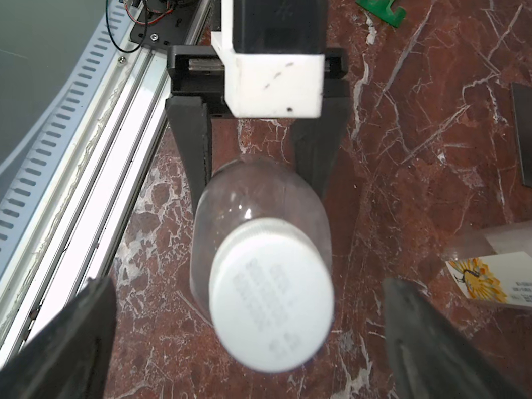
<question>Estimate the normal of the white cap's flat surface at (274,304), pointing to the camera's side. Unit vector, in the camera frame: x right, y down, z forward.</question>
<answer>x=0.06, y=0.22, z=-0.97</answer>
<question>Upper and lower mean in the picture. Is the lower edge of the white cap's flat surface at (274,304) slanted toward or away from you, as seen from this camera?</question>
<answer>away</answer>
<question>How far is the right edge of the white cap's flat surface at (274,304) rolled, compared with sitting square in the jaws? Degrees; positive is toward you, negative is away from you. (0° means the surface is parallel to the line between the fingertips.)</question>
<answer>-1</answer>
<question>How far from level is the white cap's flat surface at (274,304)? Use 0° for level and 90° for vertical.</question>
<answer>24°</answer>
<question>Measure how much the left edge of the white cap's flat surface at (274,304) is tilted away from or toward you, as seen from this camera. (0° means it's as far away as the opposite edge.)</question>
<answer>toward by 5°</answer>
